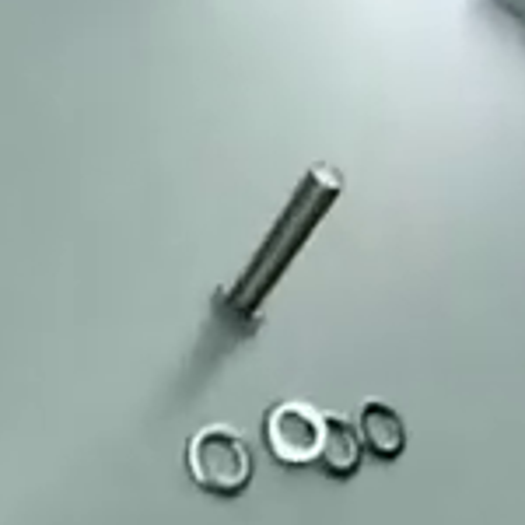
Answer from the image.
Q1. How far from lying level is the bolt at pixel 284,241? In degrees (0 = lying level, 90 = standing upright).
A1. 87 degrees

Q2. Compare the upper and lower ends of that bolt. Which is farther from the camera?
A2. lower

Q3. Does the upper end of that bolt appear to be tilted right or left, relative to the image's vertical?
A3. right

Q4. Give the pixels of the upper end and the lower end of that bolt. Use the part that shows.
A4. 333,168 and 232,315

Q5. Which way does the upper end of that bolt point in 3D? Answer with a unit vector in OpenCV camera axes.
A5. x=0.41, y=-0.57, z=-0.71

